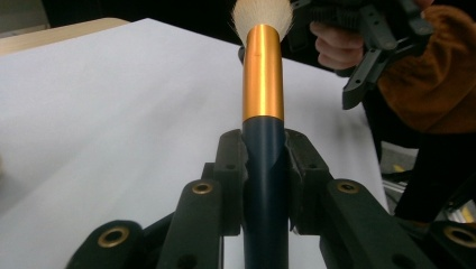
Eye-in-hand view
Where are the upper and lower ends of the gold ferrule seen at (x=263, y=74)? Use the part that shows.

(x=265, y=25) and (x=261, y=120)

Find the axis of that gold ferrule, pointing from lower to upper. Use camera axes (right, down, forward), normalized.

[0.08, -0.90, 0.42]

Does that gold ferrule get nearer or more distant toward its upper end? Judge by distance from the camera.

more distant

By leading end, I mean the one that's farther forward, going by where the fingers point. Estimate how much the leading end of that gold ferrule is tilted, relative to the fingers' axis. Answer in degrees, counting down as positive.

-47

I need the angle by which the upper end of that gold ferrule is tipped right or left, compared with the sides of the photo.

2° right

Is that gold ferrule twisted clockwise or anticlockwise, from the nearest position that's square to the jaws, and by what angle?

6° clockwise

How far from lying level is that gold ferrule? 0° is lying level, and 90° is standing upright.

27°

